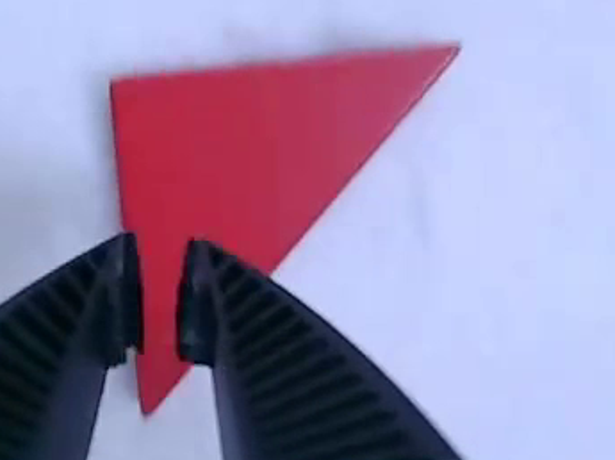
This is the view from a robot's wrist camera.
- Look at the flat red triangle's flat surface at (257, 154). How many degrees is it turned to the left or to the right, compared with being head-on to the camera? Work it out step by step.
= Normal (right, down, forward): [0.13, 0.20, -0.97]
Result: To the right by 4°.
